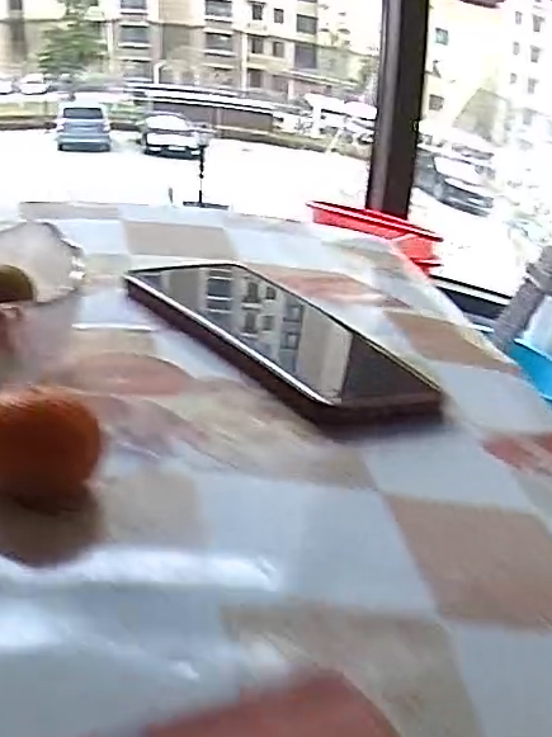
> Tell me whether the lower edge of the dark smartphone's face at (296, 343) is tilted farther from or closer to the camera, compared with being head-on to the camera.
Closer to the camera
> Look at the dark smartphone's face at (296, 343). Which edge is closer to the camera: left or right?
The left edge
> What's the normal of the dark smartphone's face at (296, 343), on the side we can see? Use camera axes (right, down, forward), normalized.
[0.14, -0.90, -0.42]
